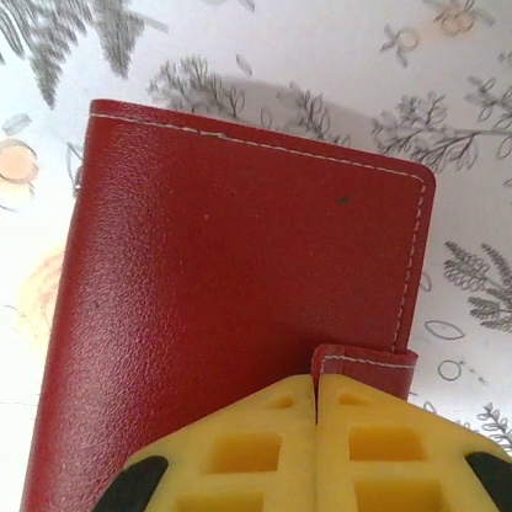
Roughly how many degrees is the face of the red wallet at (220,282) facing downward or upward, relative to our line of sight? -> 12° down
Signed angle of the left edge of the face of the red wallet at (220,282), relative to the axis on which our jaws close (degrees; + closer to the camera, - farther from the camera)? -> 7
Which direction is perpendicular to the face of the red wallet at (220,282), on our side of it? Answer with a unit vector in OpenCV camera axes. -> x=0.02, y=0.16, z=-0.99
